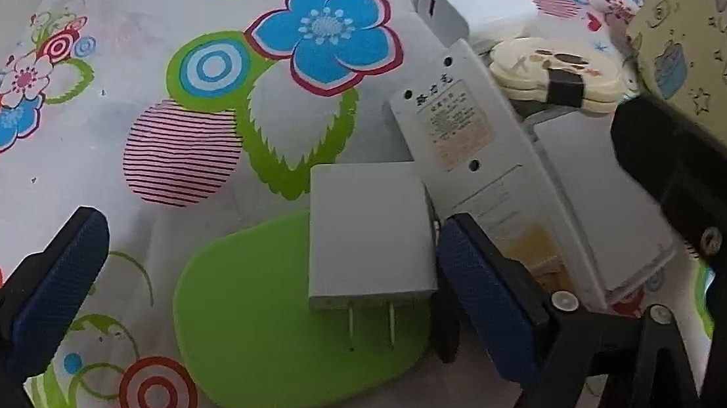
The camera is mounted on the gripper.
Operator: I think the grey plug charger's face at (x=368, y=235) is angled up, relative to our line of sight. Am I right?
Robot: yes
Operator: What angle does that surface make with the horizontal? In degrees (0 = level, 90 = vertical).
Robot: 3 degrees
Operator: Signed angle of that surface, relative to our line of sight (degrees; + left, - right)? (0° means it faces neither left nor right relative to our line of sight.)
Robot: -8
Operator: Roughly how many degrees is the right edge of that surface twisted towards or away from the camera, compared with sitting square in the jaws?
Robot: towards the camera by 5 degrees
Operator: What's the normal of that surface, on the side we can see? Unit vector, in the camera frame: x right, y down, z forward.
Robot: x=0.11, y=-0.45, z=-0.89
